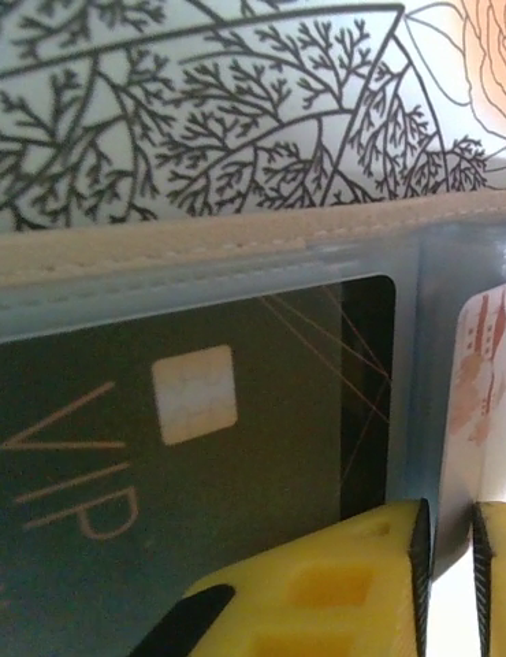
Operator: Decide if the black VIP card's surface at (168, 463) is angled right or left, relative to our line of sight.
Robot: right
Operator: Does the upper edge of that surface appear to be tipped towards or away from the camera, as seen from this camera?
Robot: towards the camera
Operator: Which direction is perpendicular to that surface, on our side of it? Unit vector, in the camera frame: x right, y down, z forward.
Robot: [0.39, 0.33, -0.86]
